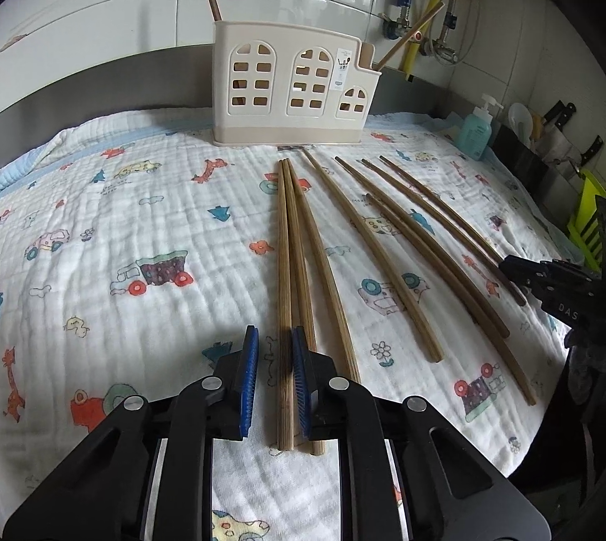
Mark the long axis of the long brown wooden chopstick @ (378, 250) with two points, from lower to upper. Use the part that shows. (440, 360) and (301, 149)
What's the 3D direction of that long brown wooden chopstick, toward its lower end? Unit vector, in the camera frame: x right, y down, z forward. x=0.35, y=0.78, z=-0.52
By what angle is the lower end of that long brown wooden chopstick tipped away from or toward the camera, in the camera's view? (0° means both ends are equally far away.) Toward by 35°
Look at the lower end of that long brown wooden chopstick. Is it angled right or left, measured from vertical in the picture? Right
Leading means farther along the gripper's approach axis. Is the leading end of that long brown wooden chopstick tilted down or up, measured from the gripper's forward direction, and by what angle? Up by 39°
